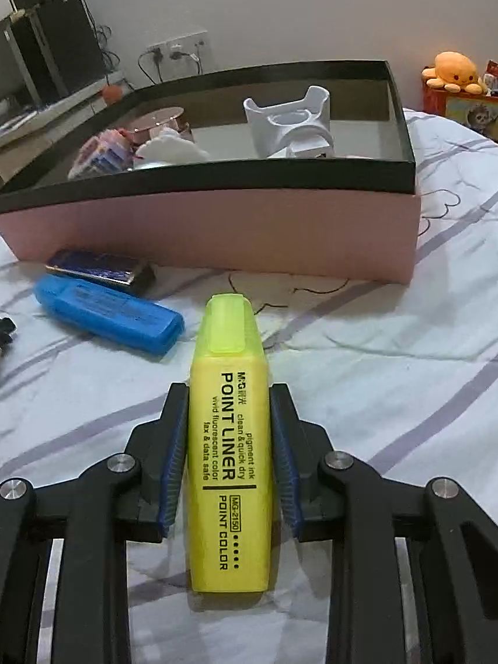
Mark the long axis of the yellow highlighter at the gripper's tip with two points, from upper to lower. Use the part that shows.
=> x=229, y=294 and x=226, y=592
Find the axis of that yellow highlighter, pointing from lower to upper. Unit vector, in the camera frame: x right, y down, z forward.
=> x=-0.02, y=-0.88, z=0.48
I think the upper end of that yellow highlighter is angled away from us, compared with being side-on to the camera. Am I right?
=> yes
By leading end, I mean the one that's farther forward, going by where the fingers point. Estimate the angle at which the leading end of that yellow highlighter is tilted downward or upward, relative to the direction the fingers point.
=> 42° up
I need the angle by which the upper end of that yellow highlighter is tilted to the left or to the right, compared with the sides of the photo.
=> 1° right
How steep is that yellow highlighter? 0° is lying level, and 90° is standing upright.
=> 11°
